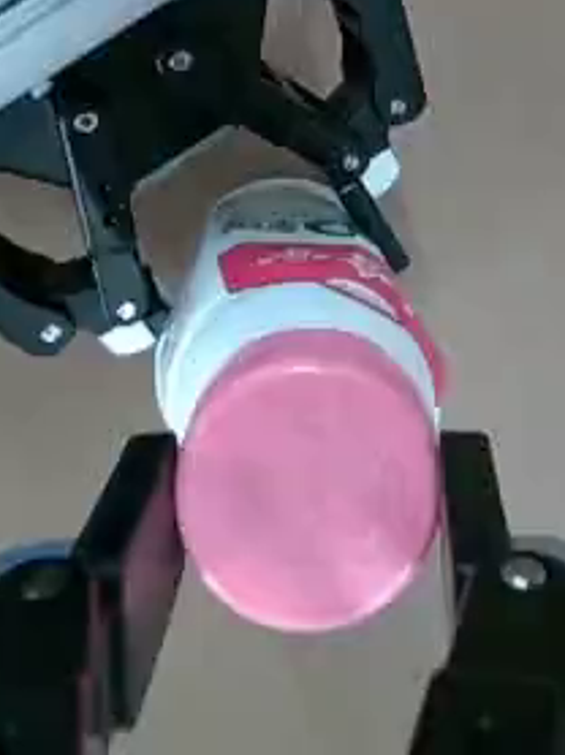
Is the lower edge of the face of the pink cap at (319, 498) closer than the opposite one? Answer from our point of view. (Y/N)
N
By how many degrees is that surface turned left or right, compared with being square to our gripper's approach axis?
Right by 5 deg.
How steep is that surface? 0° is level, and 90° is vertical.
7 deg.
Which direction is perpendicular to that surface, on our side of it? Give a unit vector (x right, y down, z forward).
[-0.01, 0.14, -0.99]
